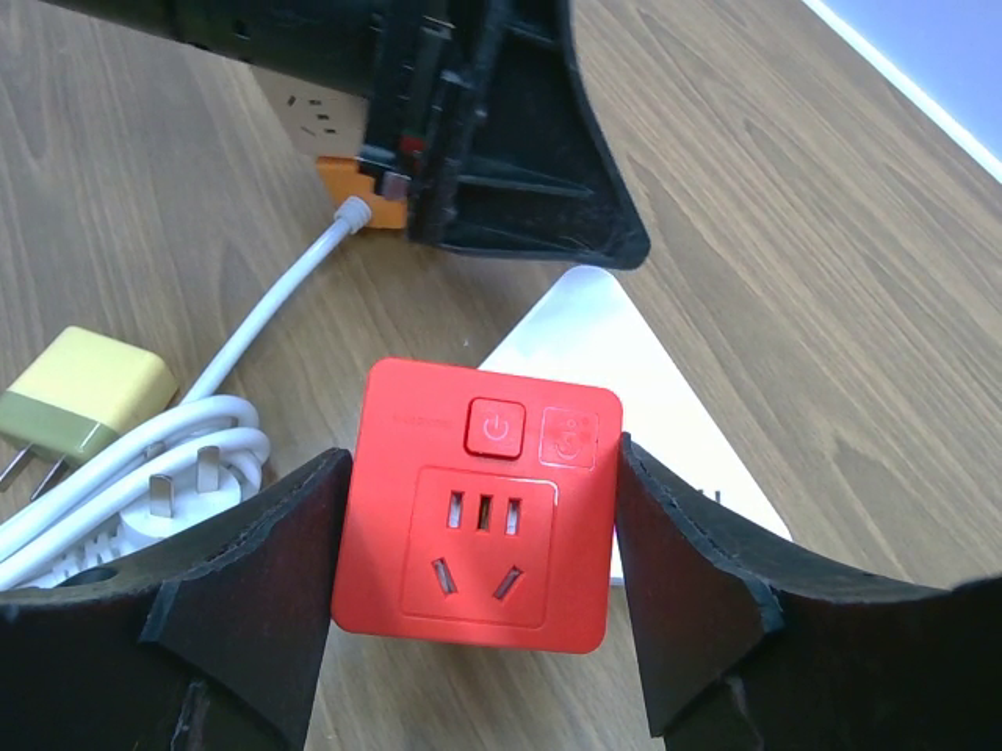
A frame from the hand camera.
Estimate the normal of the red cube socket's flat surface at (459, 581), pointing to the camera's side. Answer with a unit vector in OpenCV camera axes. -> x=0.10, y=-0.25, z=-0.96
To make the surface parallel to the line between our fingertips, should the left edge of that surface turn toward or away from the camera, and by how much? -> Turn it away from the camera by 7 degrees.
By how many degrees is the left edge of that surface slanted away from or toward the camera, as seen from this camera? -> Toward by 2 degrees.
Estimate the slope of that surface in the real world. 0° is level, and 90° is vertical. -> 15 degrees.
